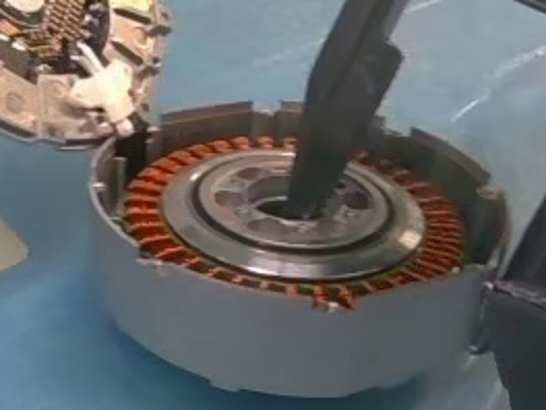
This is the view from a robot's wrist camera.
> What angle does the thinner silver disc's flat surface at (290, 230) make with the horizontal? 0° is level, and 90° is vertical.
3 degrees
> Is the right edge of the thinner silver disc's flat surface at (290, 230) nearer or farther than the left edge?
farther
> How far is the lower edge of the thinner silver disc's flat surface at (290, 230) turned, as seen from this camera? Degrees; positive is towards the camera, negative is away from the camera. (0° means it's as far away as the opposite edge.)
52
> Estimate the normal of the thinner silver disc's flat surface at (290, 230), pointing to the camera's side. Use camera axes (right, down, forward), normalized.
[0.10, -0.80, -0.59]
